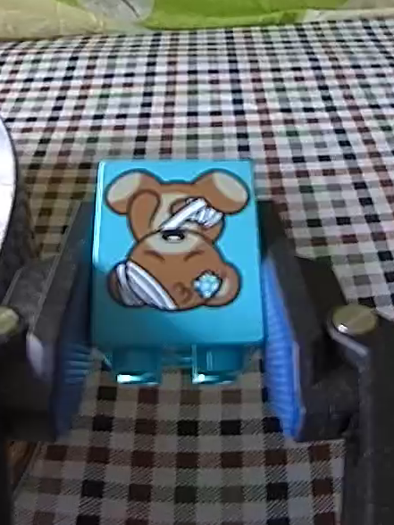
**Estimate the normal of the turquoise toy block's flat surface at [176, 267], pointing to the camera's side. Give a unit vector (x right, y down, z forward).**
[0.05, -0.28, -0.96]

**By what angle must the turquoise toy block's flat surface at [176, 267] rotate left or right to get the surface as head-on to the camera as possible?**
Turn it 1 degree left

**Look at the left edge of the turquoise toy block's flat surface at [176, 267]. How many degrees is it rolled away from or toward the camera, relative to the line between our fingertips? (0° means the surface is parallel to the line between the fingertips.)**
0 degrees

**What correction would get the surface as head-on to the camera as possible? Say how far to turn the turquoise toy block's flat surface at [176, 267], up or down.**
Turn it 16 degrees down

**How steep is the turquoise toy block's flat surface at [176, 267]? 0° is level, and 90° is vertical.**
27 degrees

